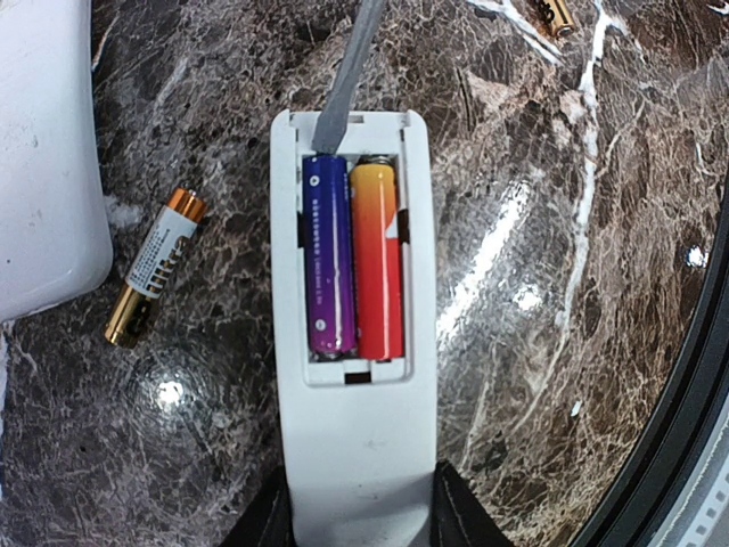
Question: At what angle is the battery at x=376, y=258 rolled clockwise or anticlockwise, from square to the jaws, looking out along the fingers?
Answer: 2 deg anticlockwise

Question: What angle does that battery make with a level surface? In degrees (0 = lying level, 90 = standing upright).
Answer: 1 deg

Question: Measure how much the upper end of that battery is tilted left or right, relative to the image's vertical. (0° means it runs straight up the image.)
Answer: 3 deg left

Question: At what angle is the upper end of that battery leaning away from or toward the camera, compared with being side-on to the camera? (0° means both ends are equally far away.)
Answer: 2 deg away from the camera

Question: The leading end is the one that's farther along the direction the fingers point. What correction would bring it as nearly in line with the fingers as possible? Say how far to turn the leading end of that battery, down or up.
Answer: turn it 66 deg down

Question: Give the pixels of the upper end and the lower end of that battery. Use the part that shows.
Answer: x=371, y=157 and x=381, y=359

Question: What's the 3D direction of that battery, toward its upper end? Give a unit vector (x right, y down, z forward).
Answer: x=-0.05, y=-1.00, z=0.00

